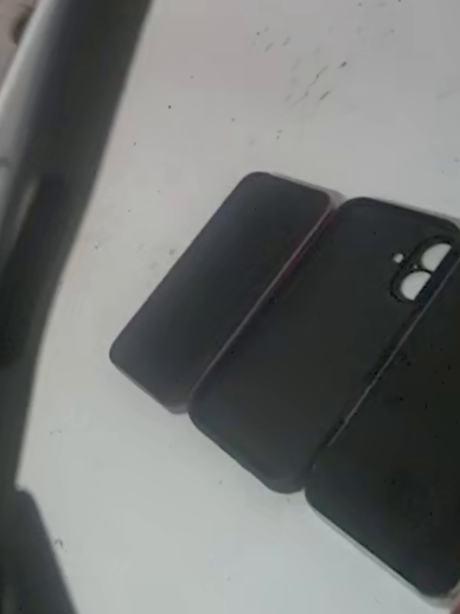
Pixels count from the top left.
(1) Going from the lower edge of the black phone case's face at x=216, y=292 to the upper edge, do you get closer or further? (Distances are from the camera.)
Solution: further
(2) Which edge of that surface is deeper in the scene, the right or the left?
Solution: left
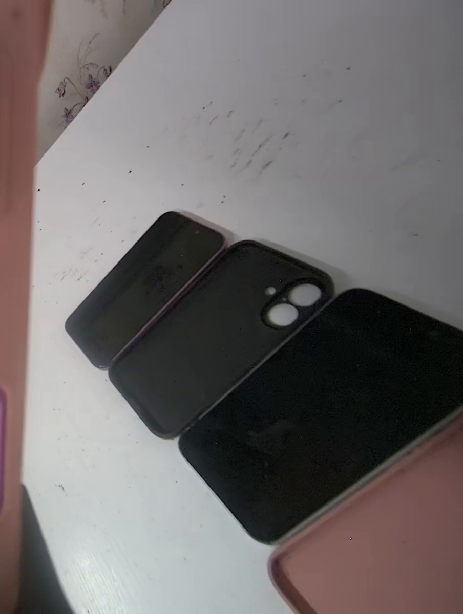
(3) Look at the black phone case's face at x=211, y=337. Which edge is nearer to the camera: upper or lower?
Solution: lower
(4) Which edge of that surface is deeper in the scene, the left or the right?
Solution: left
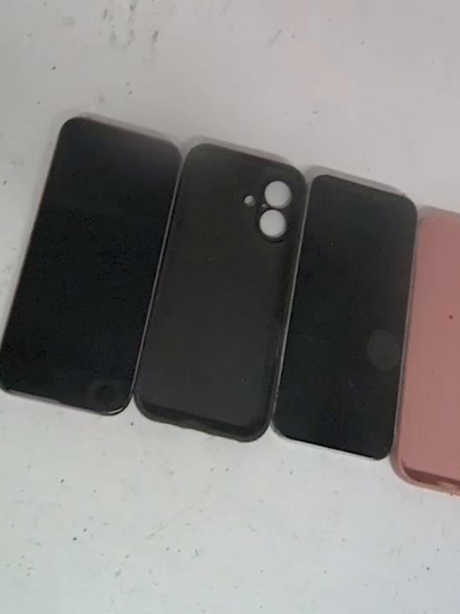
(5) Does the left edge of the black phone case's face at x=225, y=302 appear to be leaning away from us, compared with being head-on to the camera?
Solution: no
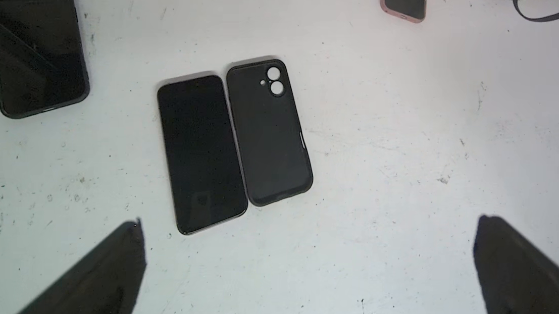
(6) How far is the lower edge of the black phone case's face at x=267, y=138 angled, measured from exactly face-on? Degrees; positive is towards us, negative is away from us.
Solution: 11
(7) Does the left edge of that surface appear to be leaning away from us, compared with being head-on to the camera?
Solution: no
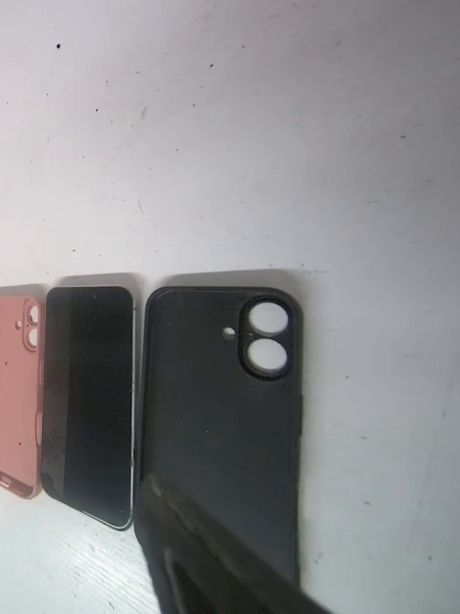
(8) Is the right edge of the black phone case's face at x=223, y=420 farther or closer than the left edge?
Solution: closer
